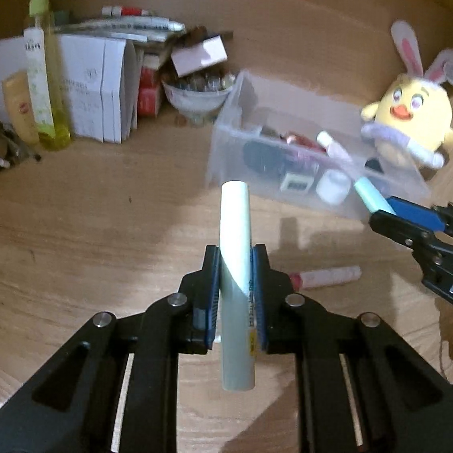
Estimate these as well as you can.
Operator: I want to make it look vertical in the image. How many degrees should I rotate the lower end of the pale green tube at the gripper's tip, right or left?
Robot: turn it left by 2 deg
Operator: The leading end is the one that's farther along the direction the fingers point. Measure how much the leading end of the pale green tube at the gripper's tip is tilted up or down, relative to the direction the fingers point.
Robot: up by 43 deg
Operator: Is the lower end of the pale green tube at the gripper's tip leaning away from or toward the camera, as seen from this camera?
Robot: toward
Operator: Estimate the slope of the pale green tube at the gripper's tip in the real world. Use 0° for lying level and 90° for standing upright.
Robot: 12 deg
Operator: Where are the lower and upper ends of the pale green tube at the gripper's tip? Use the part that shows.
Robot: (240,391) and (234,180)
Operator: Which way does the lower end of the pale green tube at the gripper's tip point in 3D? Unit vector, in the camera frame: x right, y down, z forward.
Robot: (0.01, 0.92, -0.40)
